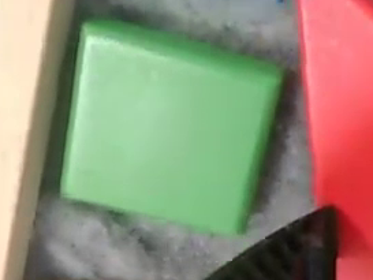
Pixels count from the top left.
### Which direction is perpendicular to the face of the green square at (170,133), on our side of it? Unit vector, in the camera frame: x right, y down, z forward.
x=-0.25, y=0.39, z=-0.89

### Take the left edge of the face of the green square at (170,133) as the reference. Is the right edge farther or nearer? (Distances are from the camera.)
Nearer.

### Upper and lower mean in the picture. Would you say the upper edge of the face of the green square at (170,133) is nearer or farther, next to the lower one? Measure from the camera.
Nearer.

